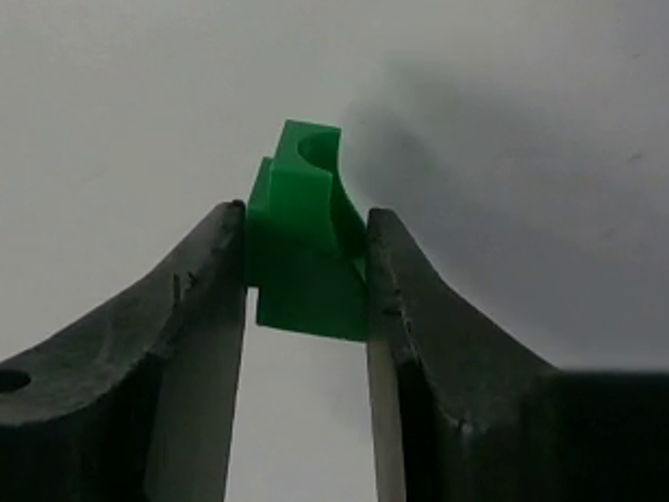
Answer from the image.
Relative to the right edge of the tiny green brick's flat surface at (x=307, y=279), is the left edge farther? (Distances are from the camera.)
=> Yes
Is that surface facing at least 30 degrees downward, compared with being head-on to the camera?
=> Yes
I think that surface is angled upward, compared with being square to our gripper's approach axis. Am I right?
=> Yes
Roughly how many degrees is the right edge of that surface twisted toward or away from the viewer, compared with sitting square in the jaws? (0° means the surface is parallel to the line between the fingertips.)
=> Toward the viewer by 7 degrees
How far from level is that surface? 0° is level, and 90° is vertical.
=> 8 degrees
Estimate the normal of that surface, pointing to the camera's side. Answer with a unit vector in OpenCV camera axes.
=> (-0.13, 0.61, -0.78)
